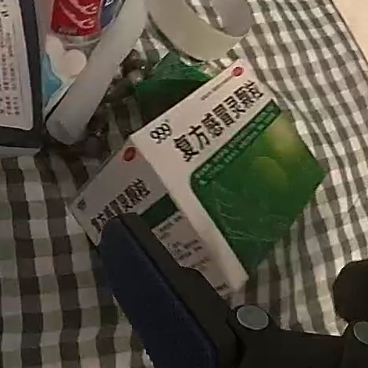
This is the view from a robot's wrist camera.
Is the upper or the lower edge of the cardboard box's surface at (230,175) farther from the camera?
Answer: the upper edge
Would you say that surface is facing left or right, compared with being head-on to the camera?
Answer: right
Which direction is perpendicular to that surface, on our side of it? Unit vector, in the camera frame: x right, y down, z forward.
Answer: x=0.50, y=-0.40, z=-0.77
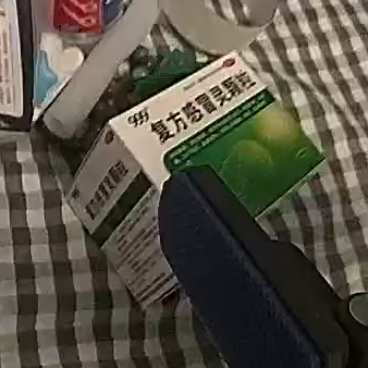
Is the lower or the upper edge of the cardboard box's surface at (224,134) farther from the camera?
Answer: the upper edge
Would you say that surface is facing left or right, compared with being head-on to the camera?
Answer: right
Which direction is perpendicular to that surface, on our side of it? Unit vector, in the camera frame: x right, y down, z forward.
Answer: x=0.38, y=-0.47, z=-0.79
